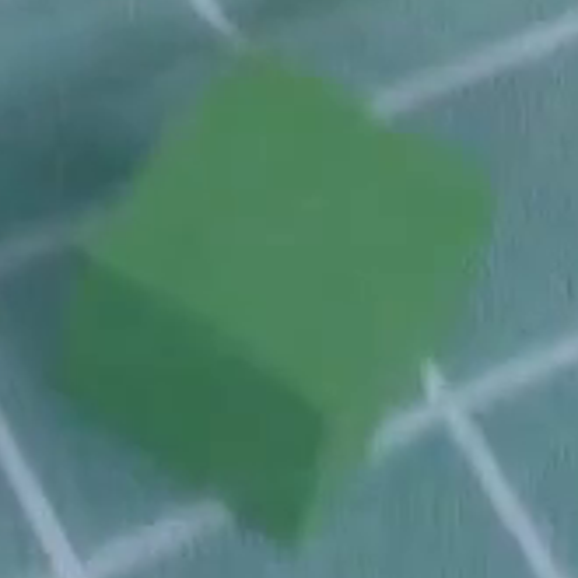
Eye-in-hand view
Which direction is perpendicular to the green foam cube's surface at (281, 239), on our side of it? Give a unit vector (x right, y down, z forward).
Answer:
[0.14, -0.47, -0.87]
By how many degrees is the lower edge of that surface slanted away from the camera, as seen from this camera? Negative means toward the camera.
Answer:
-29
